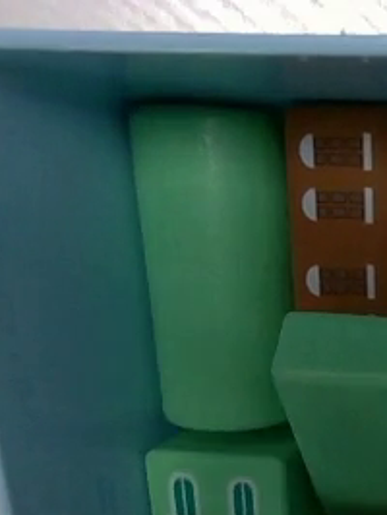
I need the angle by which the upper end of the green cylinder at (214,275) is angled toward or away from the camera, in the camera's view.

toward by 7°

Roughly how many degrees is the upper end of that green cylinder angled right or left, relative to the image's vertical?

left by 2°

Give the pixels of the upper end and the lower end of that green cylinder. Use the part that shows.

(207,105) and (220,431)

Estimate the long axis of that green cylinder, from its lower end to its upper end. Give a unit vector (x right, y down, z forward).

[0.00, -1.00, -0.10]

